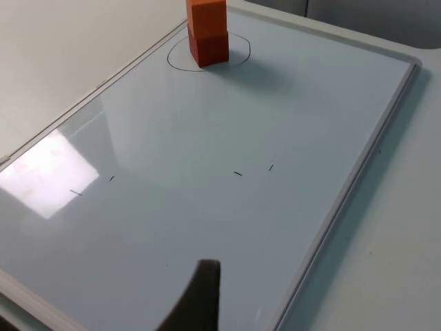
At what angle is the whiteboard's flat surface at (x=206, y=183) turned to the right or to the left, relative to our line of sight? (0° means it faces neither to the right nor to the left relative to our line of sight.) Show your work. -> Normal (right, down, forward): [-0.02, -0.68, -0.73]
Result: 3° to the left
